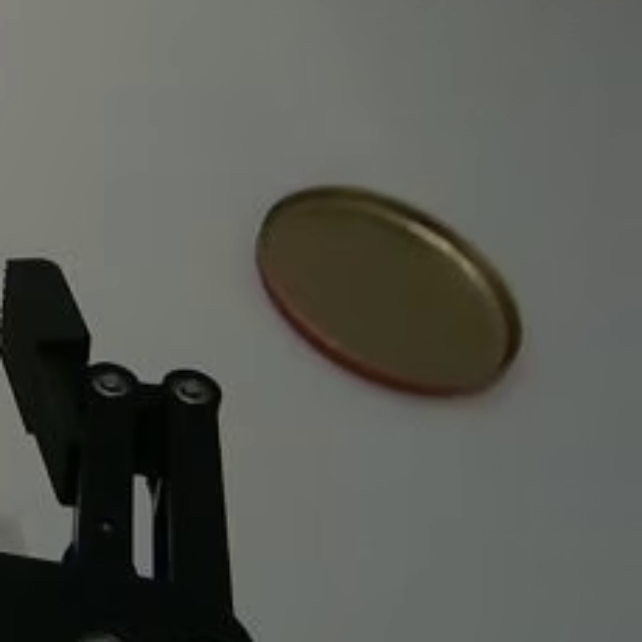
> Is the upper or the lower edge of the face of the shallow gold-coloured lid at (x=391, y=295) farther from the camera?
The upper edge
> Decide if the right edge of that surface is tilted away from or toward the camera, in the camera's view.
Away from the camera
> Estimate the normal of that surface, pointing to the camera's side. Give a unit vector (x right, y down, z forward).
[0.40, -0.58, -0.71]
